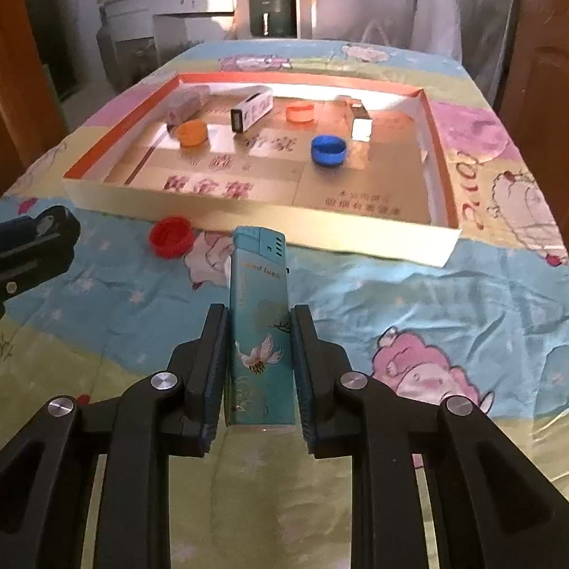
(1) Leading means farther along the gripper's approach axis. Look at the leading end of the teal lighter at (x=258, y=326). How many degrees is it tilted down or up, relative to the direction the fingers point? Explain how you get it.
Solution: Ends: upper (x=257, y=226); lower (x=259, y=425)
Axis, lower to upper (right, down, forward): [-0.05, -0.84, 0.54]
Fingers: [-0.06, -0.42, 0.91]
Result: up by 32°
